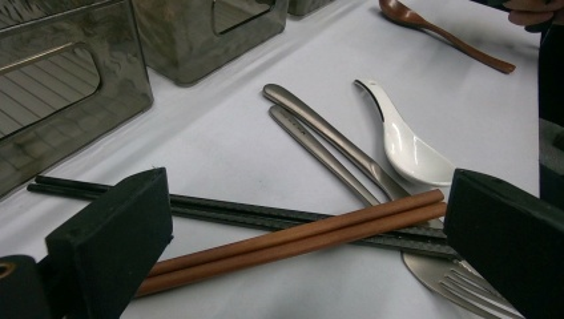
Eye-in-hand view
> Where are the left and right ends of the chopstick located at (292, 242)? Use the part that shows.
(136, 283) and (444, 200)
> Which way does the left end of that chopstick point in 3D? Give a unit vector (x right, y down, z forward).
(-0.95, 0.19, -0.24)
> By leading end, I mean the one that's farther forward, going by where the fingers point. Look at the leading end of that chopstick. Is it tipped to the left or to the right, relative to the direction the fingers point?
right
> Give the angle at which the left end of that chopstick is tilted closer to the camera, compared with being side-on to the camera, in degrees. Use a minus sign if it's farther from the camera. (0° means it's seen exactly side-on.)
16
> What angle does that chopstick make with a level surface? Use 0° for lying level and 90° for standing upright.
4°
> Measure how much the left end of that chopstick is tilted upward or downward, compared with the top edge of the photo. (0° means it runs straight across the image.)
15° down
